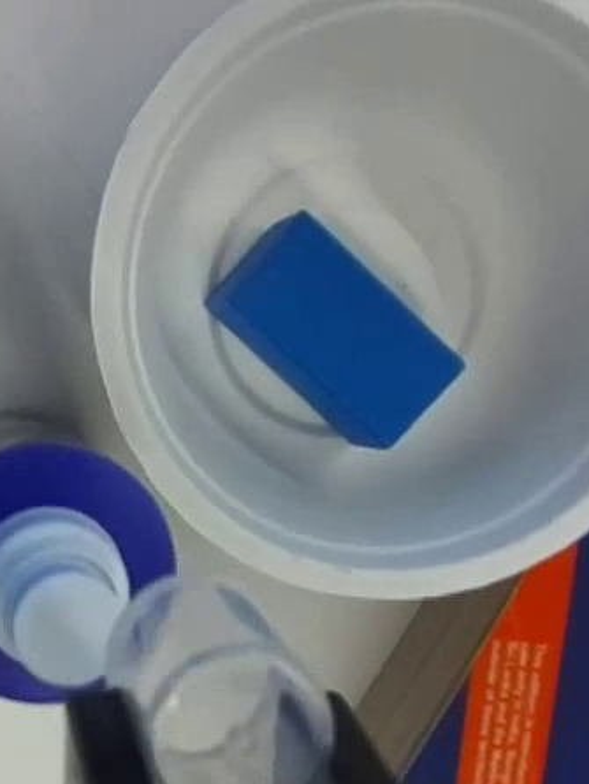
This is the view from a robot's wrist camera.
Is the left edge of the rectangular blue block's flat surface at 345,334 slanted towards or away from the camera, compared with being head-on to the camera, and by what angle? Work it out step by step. Normal (right, down, forward): x=0.04, y=0.12, z=-0.99
Result: towards the camera by 5 degrees
